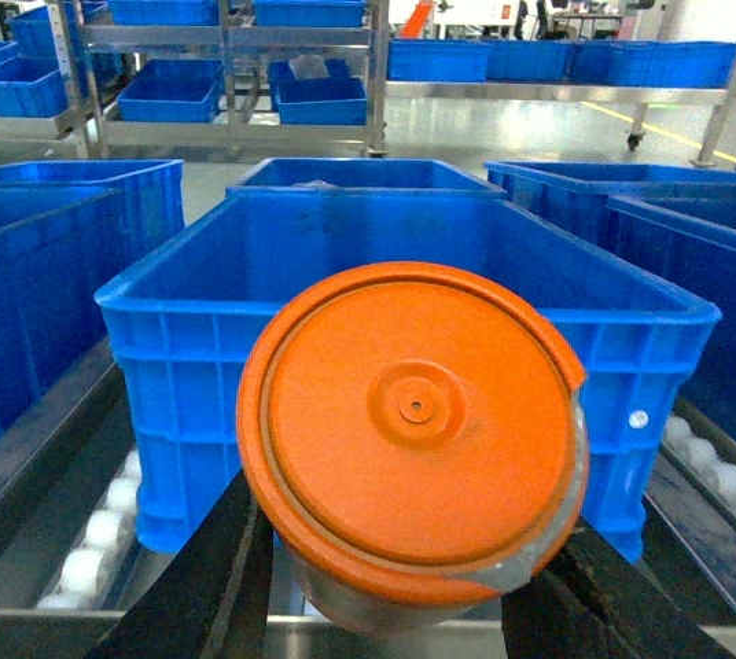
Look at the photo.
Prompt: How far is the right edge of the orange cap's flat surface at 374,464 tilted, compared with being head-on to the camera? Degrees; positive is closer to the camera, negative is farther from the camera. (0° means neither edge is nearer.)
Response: -4

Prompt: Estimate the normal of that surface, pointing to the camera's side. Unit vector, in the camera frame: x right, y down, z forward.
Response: x=0.07, y=-0.27, z=-0.96

